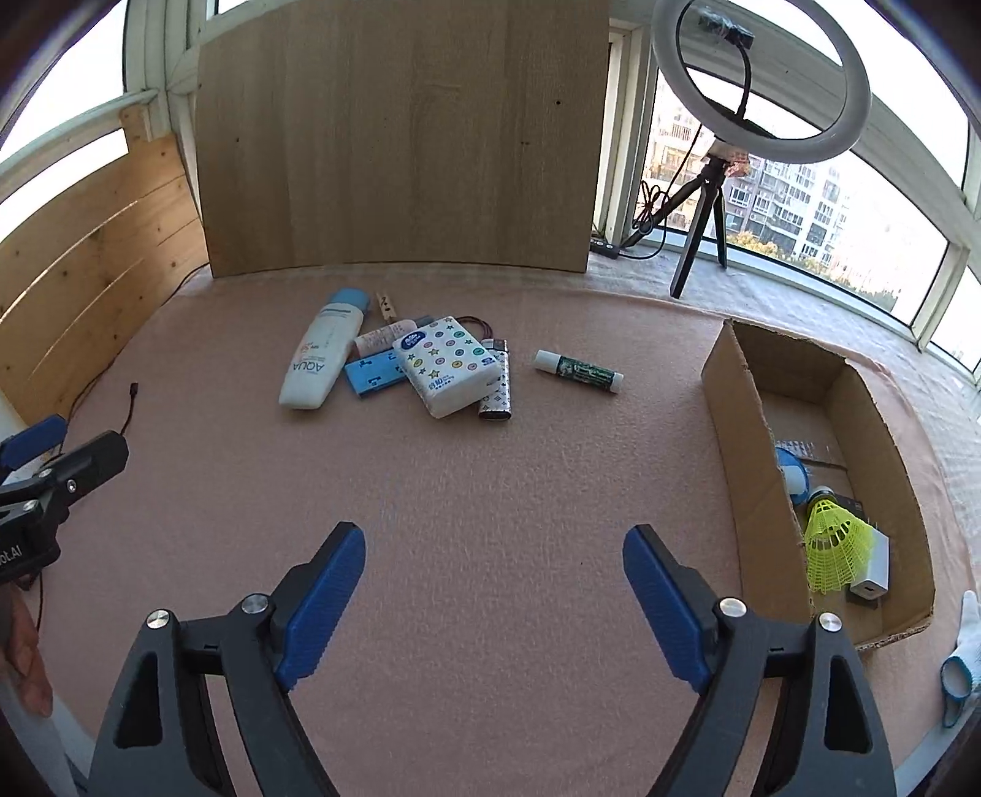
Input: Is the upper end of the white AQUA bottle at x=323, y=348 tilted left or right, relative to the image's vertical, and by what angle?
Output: 28 degrees right
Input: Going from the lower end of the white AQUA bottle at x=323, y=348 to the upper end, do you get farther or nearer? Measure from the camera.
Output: farther
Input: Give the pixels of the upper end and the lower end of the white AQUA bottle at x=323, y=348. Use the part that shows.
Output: x=359, y=287 and x=292, y=411
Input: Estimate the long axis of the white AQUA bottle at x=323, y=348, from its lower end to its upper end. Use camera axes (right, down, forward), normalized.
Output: (0.09, -0.76, 0.64)
